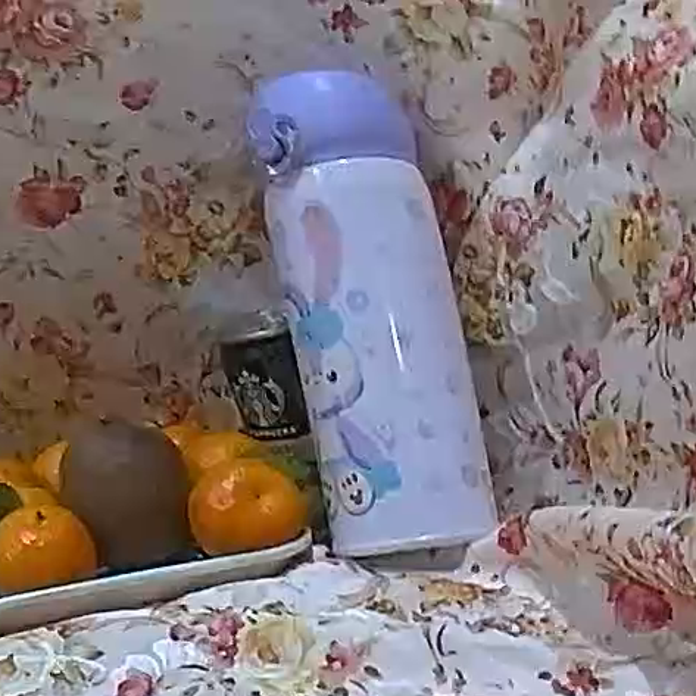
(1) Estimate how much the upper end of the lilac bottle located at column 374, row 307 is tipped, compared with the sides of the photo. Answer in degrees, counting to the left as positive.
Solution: 13
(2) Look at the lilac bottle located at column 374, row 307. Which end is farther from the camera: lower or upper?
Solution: Upper
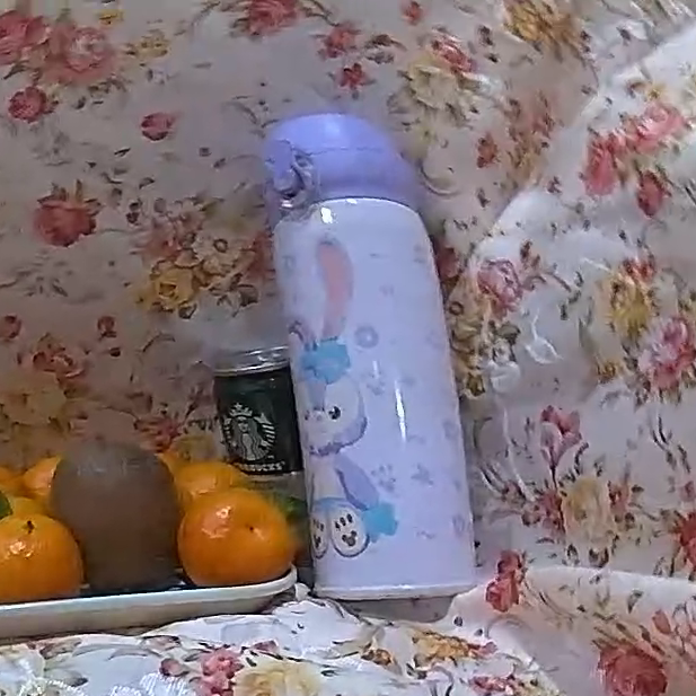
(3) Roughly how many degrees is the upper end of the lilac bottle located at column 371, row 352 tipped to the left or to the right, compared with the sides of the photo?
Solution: Left by 7 degrees
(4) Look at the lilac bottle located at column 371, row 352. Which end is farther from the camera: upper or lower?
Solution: Upper
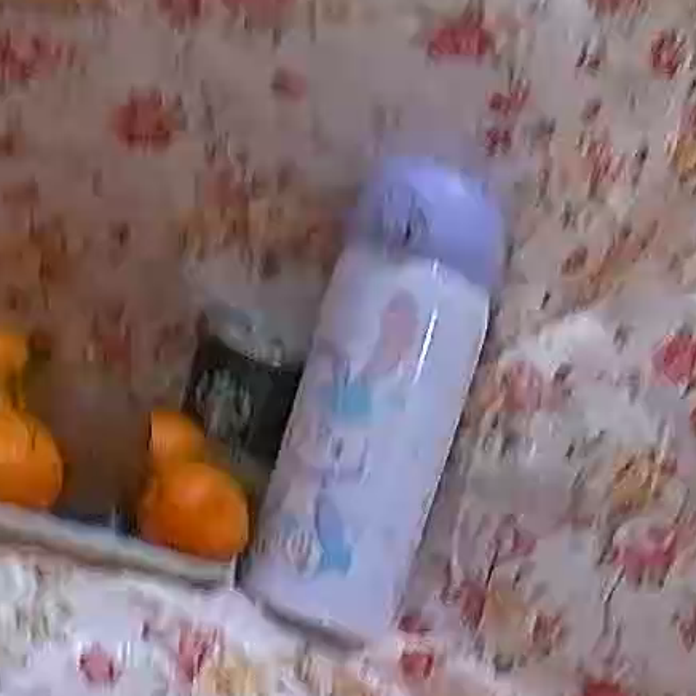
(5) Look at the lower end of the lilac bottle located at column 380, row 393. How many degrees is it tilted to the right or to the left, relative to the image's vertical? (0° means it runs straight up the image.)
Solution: Left by 18 degrees
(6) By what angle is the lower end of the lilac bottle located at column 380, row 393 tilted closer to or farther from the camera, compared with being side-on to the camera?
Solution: Closer by 5 degrees
